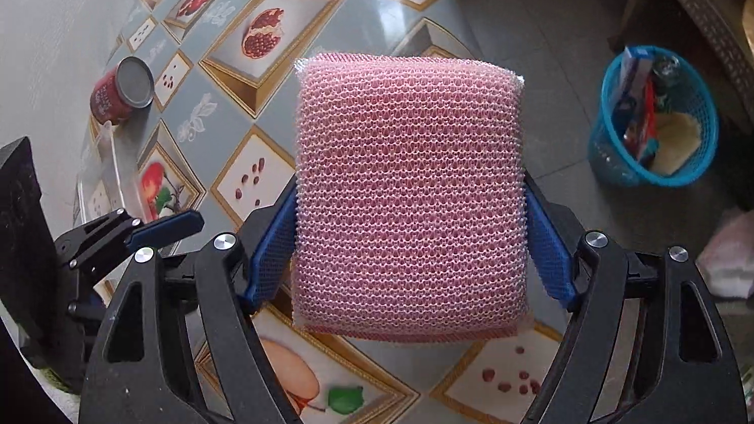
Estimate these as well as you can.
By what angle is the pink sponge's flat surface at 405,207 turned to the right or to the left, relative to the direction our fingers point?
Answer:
1° to the left
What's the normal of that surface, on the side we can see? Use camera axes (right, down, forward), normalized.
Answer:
(-0.13, 0.03, -0.99)
